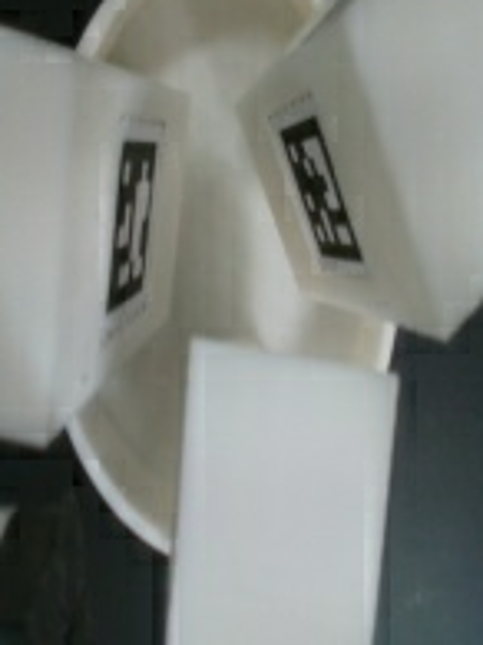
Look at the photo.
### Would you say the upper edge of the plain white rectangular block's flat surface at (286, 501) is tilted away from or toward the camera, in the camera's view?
toward

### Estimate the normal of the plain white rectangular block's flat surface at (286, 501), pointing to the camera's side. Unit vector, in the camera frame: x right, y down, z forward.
x=0.06, y=0.27, z=-0.96

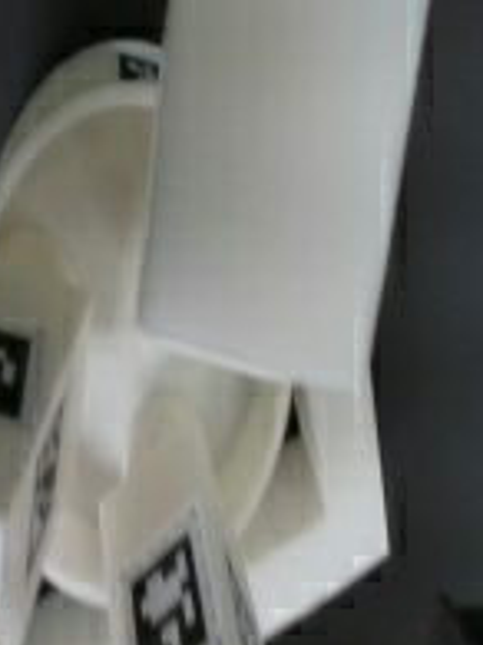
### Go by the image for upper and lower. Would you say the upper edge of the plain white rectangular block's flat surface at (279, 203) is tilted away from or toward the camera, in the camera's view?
toward

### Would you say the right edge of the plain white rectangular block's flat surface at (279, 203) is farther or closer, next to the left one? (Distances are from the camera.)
farther

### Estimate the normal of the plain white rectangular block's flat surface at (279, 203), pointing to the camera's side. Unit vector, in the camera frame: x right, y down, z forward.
x=0.16, y=0.30, z=-0.94

